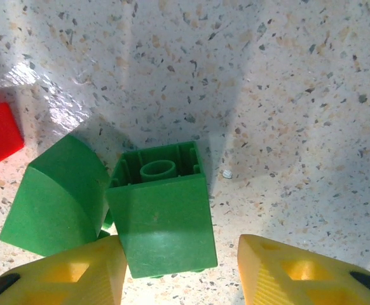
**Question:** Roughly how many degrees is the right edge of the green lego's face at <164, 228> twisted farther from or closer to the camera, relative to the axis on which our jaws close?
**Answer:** 2 degrees farther

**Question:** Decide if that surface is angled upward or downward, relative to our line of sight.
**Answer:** down

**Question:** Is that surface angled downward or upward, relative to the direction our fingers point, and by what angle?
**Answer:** 4 degrees up

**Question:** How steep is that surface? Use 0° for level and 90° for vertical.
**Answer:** 1 degree

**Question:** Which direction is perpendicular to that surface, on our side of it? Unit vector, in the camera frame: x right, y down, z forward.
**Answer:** [0.05, 0.37, -0.93]

